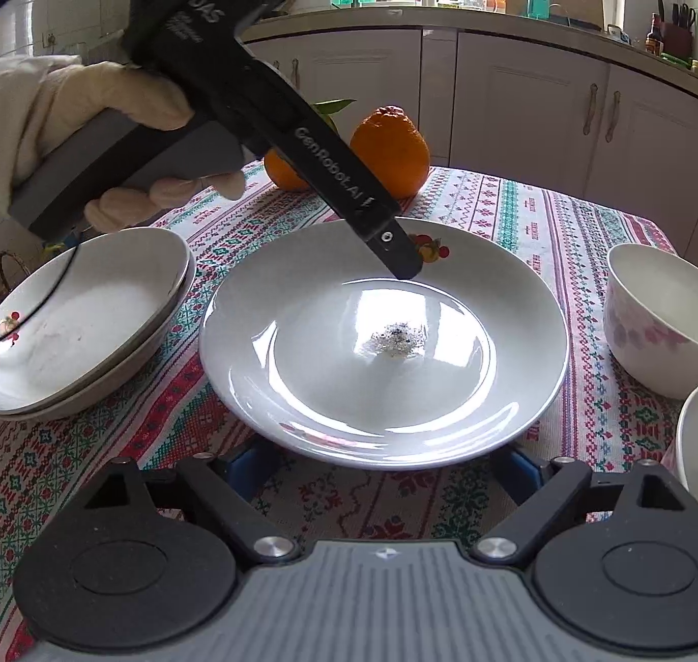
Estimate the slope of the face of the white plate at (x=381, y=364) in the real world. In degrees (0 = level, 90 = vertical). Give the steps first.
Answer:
Normal (right, down, forward): [-0.03, -0.72, -0.70]
Up: [-0.04, -0.75, -0.66]
Result: 3 deg
